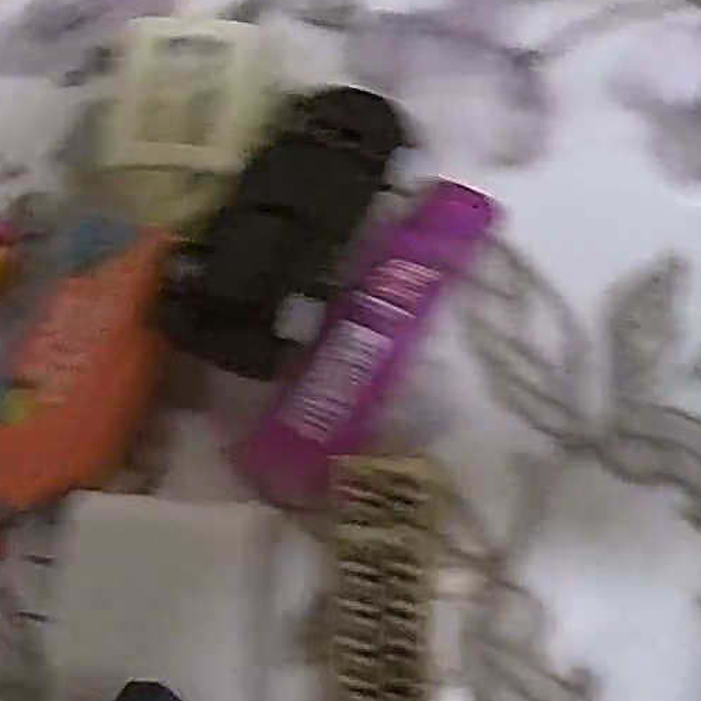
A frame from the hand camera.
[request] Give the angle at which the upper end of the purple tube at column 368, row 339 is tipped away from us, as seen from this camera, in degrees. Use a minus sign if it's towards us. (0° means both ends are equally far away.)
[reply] 16
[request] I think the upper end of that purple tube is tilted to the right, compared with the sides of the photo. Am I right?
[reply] yes
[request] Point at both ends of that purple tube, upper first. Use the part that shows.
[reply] column 465, row 181 and column 275, row 500
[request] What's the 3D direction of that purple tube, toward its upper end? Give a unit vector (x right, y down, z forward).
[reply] [0.50, -0.83, 0.25]
